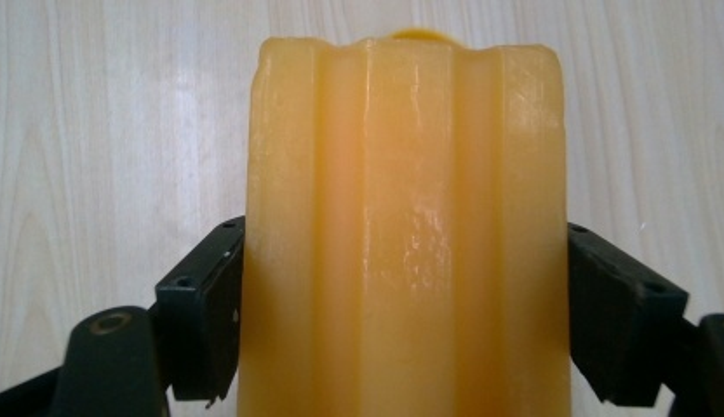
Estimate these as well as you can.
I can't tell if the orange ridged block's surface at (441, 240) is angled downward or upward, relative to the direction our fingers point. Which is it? Up
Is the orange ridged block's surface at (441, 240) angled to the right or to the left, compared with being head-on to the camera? Right
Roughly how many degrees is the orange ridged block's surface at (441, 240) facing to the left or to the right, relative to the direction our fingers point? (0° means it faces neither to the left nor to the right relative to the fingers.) Right by 4°
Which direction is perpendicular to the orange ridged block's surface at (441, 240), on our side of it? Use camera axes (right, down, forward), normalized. (0.09, -0.06, -0.99)
